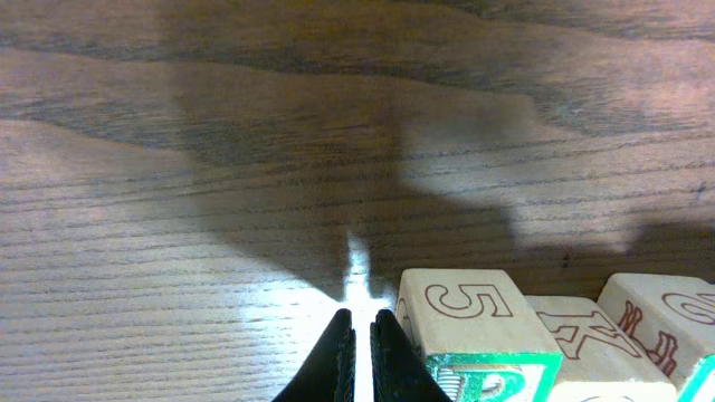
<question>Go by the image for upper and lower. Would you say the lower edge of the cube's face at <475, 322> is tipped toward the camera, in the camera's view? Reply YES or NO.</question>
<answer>YES</answer>
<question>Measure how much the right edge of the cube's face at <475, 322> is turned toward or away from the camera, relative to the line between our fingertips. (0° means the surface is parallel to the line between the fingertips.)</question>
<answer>2° away from the camera</answer>
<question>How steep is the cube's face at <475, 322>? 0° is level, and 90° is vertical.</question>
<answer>90°</answer>
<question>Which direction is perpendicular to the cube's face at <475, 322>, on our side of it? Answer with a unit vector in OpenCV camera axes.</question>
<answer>[0.04, -0.92, -0.39]</answer>
